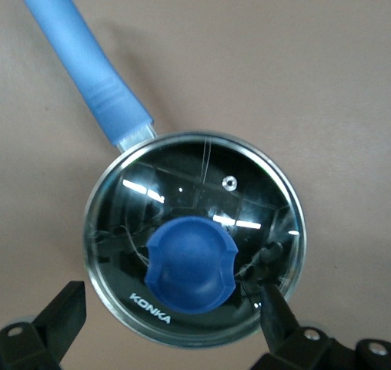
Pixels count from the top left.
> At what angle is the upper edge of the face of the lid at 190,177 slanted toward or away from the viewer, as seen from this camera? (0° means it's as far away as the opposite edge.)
0°
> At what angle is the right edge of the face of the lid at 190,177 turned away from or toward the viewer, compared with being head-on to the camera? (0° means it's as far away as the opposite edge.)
Toward by 5°
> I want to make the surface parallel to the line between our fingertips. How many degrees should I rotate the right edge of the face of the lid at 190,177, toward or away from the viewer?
Turn it away from the viewer by 5°
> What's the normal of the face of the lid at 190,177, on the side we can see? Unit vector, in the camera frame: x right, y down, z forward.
[-0.07, 0.02, -1.00]
